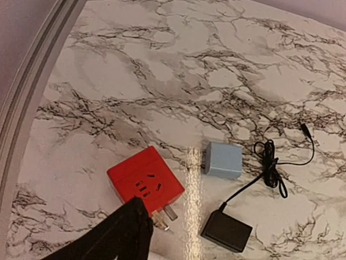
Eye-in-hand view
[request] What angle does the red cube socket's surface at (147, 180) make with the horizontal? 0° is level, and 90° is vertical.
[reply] 2 deg
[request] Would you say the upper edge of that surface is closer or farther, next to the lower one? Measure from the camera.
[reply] farther
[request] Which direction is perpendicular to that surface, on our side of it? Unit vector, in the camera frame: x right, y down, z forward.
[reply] (0.13, -0.44, -0.89)
